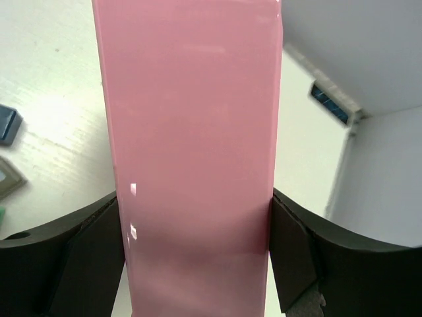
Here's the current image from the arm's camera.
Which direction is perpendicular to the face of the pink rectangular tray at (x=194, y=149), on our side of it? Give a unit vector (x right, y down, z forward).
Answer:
(0.09, 0.24, -0.97)
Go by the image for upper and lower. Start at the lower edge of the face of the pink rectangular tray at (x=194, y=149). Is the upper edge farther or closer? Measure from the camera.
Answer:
Closer
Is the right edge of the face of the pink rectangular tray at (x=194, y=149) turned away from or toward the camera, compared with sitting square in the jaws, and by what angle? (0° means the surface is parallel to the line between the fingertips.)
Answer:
6° away
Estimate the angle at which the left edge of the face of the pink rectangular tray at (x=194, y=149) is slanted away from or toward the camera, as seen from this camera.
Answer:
2° toward
